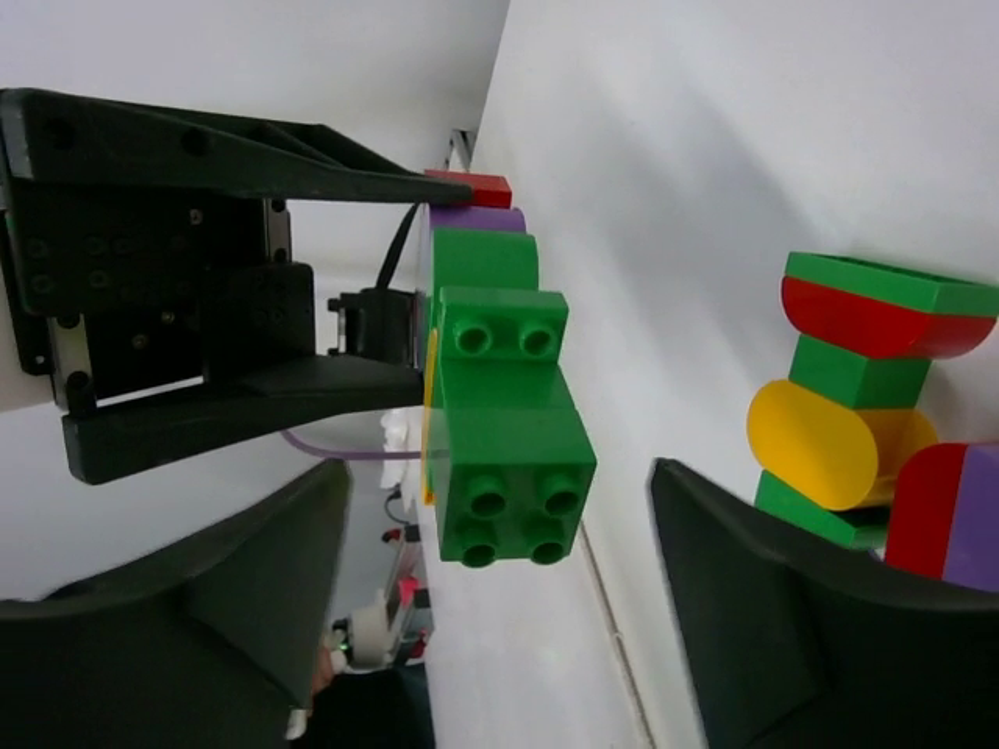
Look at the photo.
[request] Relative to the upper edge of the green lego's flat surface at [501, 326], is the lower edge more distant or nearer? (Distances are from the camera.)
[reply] More distant.
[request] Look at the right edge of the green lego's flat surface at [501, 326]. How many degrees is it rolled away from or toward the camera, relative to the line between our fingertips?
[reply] 3° away.
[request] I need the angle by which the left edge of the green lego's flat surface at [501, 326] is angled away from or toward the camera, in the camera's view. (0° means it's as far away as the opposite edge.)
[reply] 3° toward.
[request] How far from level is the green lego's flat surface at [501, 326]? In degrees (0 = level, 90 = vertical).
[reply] 76°.
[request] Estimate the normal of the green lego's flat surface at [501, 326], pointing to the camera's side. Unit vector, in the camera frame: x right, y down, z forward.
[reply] (0.04, 0.54, -0.84)
